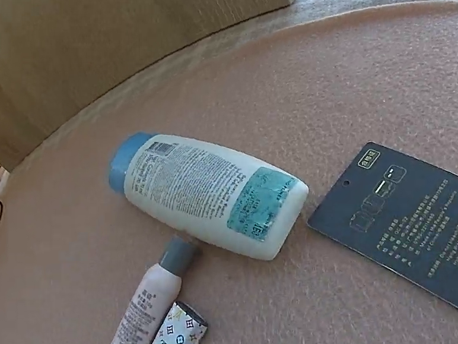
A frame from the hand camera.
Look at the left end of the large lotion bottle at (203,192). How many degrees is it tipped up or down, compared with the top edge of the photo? up by 21 deg
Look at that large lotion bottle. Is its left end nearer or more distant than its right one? more distant
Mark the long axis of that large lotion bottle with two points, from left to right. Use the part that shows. (112,158) and (294,229)
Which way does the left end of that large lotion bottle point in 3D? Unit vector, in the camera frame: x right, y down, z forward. [-0.71, -0.26, 0.66]
